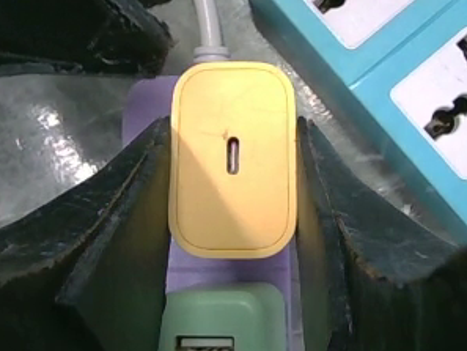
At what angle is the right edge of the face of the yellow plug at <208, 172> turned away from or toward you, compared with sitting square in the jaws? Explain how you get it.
Normal (right, down, forward): [-0.08, -0.13, -0.99]
Line between the fingertips: [1.00, 0.01, -0.05]
Result: toward me by 2°
